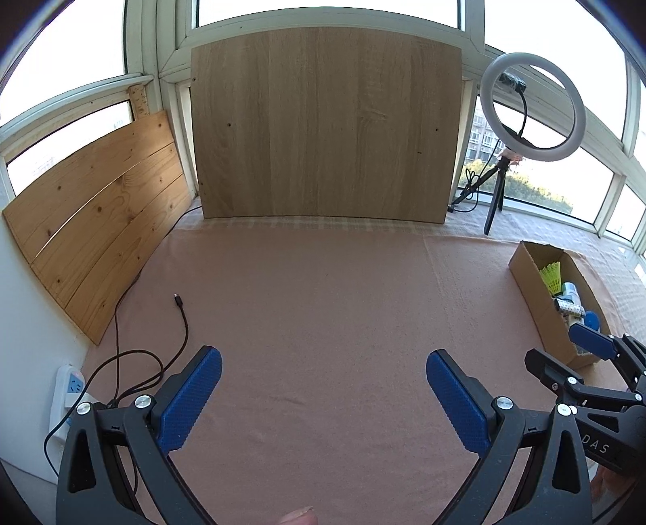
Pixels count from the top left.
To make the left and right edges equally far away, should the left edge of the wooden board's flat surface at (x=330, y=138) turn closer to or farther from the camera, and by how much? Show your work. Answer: Normal (right, down, forward): x=-0.04, y=0.52, z=-0.85
Result: Turn it closer to the camera by 1°
